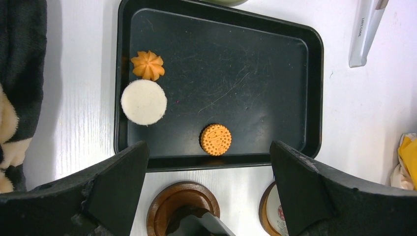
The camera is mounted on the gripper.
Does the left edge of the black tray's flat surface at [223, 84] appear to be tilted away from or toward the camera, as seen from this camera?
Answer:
toward the camera
